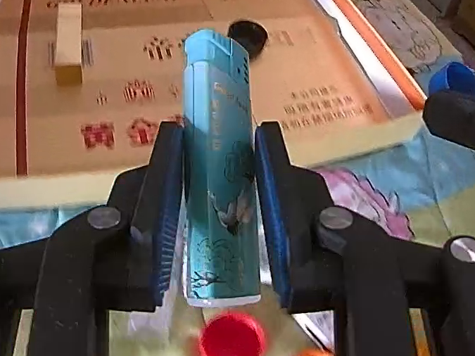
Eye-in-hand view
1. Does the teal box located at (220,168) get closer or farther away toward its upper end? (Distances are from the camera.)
farther away
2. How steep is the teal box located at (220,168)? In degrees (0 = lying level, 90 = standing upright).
19 degrees
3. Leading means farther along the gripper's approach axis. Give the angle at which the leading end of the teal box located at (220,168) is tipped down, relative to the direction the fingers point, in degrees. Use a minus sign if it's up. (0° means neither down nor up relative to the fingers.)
-42
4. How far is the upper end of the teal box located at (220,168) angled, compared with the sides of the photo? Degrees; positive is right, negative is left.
-2
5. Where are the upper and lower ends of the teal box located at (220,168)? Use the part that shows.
(216,29) and (224,306)
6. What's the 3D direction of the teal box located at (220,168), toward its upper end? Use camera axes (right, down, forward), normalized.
[-0.04, -0.98, 0.21]
